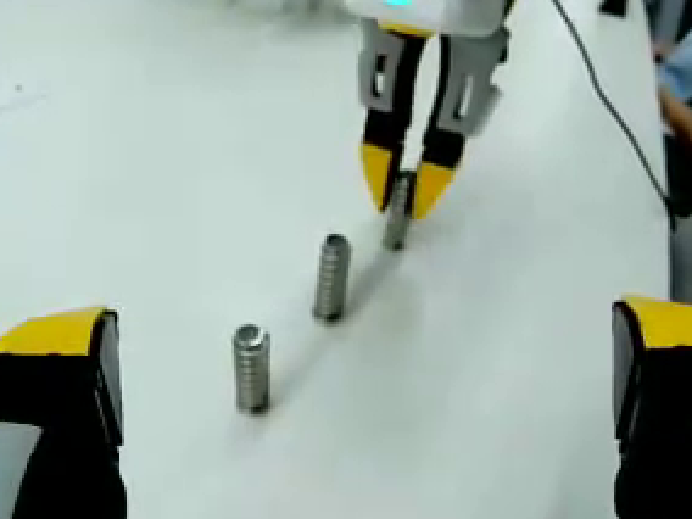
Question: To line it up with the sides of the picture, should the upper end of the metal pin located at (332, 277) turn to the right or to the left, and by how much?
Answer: turn it left by 7°

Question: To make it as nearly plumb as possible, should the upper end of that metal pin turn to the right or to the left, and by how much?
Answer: 0°

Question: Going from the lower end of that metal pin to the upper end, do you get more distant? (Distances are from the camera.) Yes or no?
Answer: no

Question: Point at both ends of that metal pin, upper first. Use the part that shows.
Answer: (338, 234) and (327, 320)

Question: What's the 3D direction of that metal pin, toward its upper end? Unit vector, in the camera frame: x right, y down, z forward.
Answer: (0.10, -0.73, -0.68)

